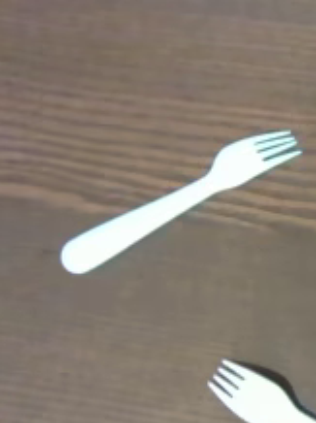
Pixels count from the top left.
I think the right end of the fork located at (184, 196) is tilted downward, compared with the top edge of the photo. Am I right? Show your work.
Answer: Ends: right (292, 133); left (64, 266)
Result: Nope
